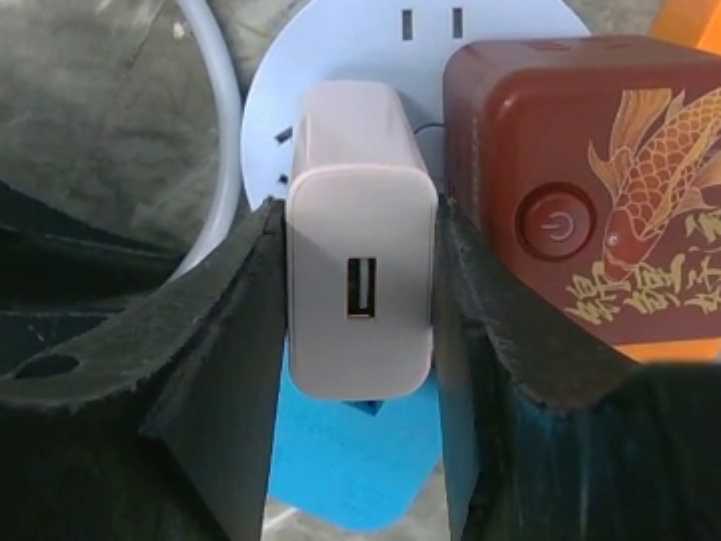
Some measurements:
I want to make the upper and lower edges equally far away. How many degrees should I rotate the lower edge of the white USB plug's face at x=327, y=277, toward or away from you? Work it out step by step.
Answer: Normal (right, down, forward): x=0.07, y=0.39, z=-0.92
Result: turn it 23 degrees toward me
